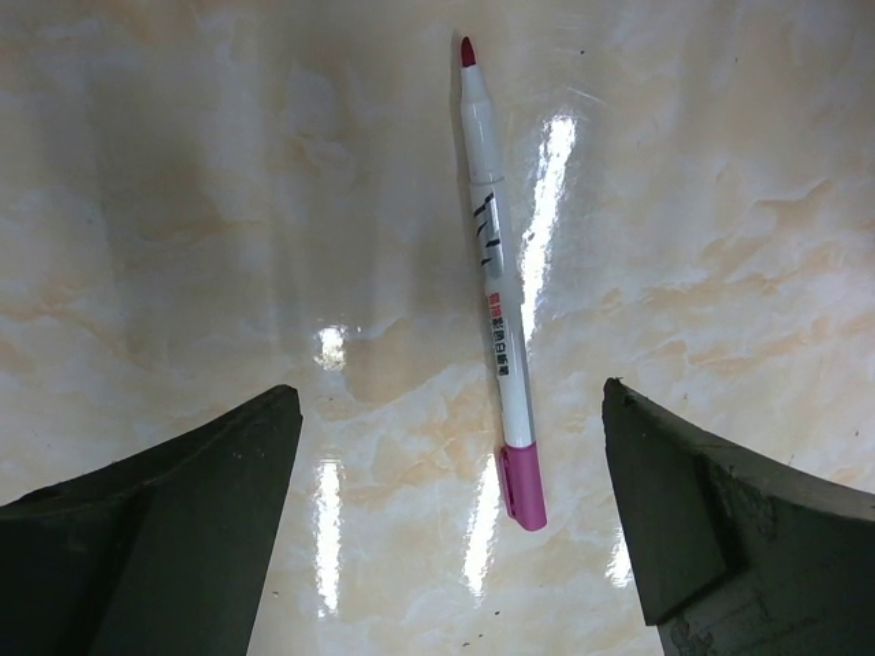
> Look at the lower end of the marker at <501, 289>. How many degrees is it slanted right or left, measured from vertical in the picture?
7 degrees right
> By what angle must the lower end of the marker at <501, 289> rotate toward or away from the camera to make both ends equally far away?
turn it 29 degrees toward the camera
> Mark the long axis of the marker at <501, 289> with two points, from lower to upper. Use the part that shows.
<529, 530> and <470, 36>
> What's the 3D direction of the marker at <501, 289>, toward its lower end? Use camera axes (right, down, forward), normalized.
x=0.16, y=0.88, z=0.45
